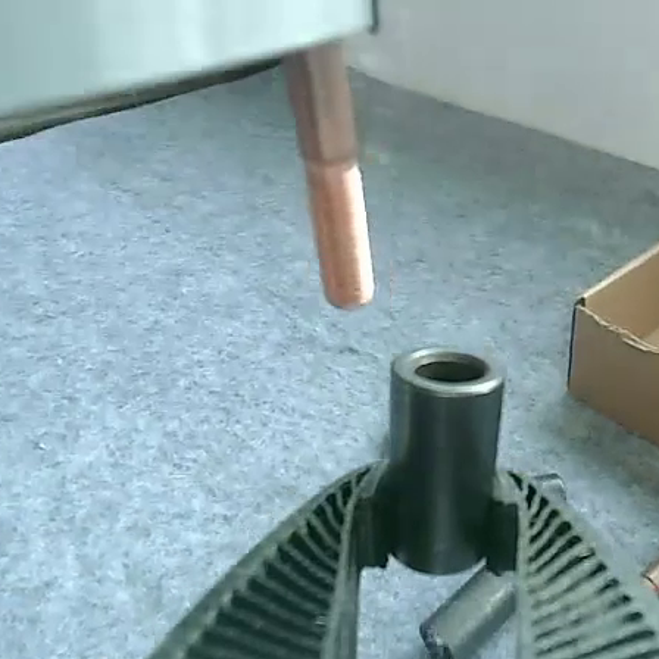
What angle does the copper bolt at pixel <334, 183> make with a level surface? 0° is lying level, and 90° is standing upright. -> 84 degrees.
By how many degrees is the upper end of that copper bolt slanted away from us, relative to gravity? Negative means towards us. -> 6
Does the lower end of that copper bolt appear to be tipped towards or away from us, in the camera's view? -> Away.
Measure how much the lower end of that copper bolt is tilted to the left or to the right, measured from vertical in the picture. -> Right by 9 degrees.
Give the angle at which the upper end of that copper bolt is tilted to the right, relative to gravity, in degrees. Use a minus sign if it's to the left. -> -1
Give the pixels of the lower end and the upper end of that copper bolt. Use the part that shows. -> <354, 307> and <312, 44>
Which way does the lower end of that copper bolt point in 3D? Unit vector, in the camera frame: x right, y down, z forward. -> (0.15, 0.86, 0.49)
